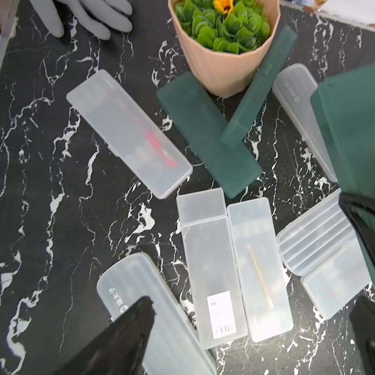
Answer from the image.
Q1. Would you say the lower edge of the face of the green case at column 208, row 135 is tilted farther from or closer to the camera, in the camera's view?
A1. Closer.

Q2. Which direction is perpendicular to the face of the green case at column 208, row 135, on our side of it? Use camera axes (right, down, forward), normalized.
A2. x=-0.12, y=-0.11, z=-0.99

